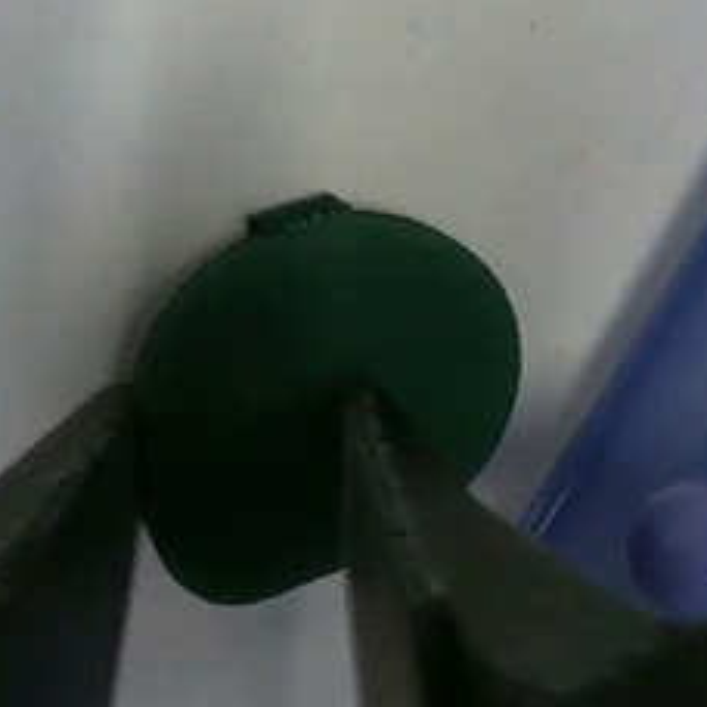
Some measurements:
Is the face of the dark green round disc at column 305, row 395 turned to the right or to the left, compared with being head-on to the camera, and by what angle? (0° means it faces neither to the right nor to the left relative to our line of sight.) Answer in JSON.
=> {"direction": "right", "degrees": 16}
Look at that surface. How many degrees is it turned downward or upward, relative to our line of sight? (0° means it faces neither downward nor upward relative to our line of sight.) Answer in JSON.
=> {"direction": "down", "degrees": 32}
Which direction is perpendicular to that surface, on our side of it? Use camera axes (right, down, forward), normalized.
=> x=0.27, y=0.49, z=-0.83
